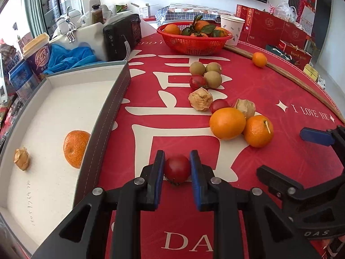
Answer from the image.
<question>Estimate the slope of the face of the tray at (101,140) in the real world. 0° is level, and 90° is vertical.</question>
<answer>87°</answer>
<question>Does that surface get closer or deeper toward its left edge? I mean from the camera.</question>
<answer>closer</answer>
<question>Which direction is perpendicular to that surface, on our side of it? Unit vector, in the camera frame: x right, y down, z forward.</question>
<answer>(1.00, 0.04, 0.02)</answer>
